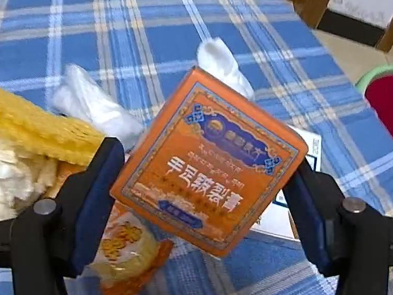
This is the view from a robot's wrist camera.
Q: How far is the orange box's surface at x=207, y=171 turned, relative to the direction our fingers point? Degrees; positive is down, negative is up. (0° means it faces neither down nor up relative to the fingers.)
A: -18
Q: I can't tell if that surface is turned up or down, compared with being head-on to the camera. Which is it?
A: down
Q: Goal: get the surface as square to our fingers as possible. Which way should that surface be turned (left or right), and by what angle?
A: turn it 1° left
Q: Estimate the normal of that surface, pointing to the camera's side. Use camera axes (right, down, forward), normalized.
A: (0.01, 0.21, -0.98)
